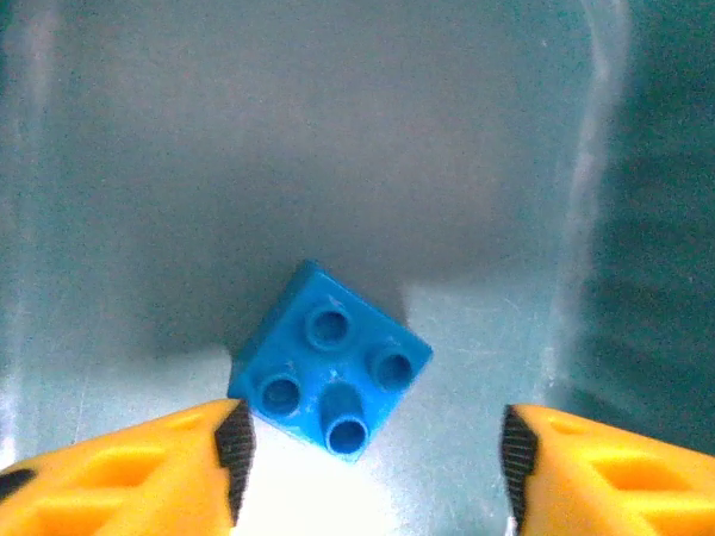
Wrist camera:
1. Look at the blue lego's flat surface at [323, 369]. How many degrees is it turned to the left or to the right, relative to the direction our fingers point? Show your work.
Normal (right, down, forward): x=0.19, y=0.08, z=-0.98
Fingers: x=0.04, y=-0.47, z=0.88
Result: 14 degrees right.
